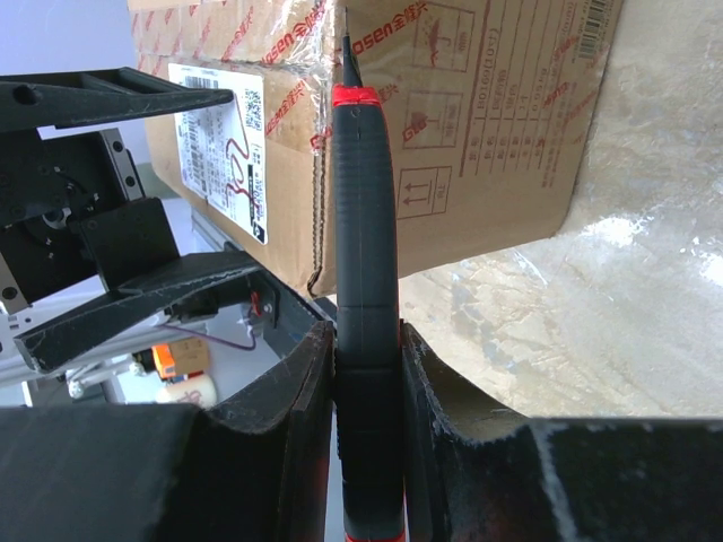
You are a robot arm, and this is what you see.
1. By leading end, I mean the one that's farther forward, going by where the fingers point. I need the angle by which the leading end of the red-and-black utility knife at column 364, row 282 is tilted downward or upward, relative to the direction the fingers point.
Upward by 35°.
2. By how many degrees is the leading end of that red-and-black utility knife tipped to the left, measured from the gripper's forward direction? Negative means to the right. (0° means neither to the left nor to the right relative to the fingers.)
3
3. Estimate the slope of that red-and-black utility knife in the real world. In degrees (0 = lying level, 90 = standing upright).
13°.
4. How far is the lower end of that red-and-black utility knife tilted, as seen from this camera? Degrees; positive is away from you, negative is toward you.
-6
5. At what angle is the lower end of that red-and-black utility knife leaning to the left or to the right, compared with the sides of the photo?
To the right by 2°.
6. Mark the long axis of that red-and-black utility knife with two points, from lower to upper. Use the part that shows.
column 374, row 541 and column 354, row 25
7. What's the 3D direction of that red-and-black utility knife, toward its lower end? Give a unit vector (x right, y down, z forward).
[0.04, 0.99, -0.10]
